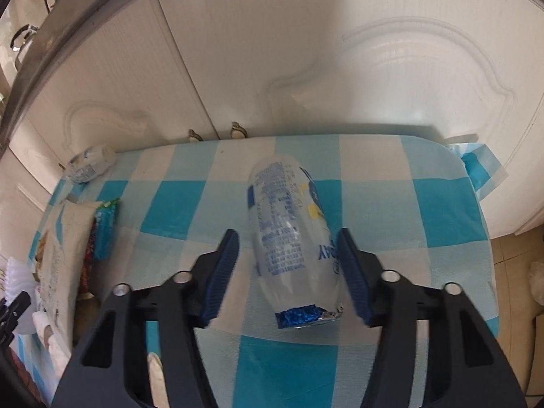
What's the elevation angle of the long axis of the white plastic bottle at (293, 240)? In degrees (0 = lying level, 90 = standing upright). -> 5°
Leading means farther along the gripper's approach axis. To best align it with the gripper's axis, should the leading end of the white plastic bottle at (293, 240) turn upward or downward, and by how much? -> Turn it 41° down
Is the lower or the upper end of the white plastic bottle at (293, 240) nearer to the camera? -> Lower
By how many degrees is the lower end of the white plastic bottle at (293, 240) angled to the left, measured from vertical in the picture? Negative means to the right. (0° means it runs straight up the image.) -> -11
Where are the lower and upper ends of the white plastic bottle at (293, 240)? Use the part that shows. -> (310, 325) and (277, 155)
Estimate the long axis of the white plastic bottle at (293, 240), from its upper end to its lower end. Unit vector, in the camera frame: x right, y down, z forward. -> [0.13, 0.87, -0.47]
